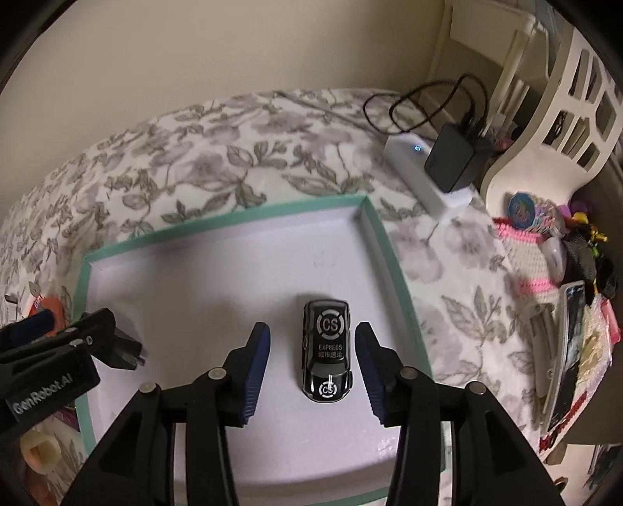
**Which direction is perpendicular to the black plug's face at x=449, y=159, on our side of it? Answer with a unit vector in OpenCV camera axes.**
x=-0.90, y=0.38, z=-0.20

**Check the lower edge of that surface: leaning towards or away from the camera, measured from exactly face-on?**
away

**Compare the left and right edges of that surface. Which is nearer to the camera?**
right

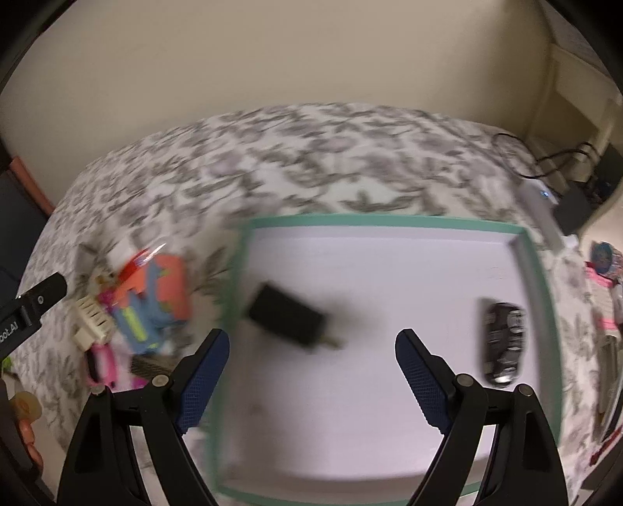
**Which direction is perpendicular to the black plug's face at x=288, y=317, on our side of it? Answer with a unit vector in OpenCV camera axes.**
x=-0.05, y=-0.49, z=-0.87

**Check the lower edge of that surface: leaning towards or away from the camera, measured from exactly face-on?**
towards

